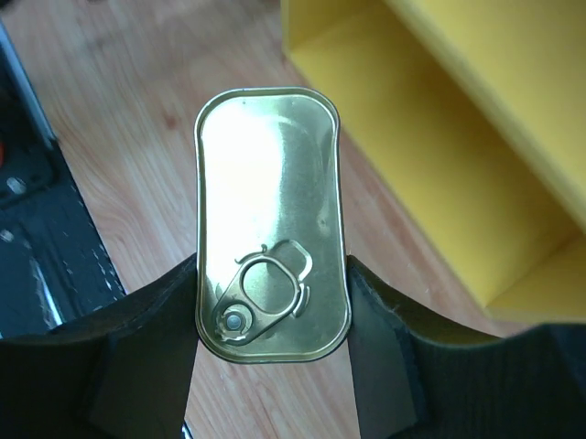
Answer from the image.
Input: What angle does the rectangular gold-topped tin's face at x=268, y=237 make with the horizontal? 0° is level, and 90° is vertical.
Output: 2 deg
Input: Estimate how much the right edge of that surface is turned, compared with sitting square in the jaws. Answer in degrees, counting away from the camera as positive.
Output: 0
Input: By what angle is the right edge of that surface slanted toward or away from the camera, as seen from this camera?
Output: Toward the camera by 4 deg
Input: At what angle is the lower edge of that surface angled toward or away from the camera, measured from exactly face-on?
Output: Toward the camera by 9 deg
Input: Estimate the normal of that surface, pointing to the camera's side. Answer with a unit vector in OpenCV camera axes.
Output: [0.01, -0.20, -0.98]
